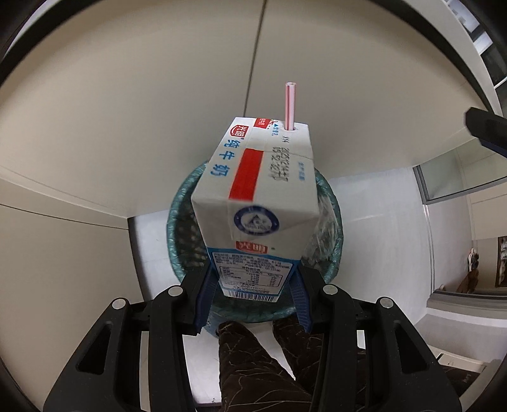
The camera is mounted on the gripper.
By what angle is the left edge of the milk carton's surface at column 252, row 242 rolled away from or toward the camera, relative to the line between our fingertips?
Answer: Away by 7°
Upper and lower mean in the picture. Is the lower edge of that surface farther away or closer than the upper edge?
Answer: Farther away
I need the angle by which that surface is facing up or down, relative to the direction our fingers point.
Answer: Down by 33°
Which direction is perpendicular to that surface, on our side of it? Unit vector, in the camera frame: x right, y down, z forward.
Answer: [-0.12, 0.74, -0.67]
